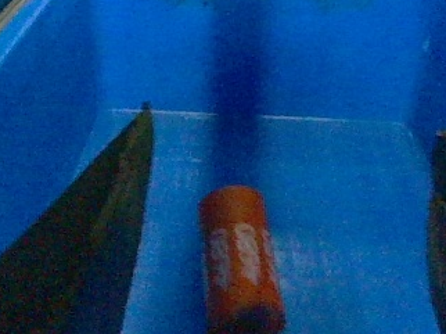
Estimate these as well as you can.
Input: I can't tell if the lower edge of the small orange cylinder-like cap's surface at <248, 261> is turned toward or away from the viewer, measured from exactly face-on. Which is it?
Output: toward
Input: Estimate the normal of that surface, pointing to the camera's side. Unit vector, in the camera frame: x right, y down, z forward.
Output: (-0.12, -0.66, -0.74)
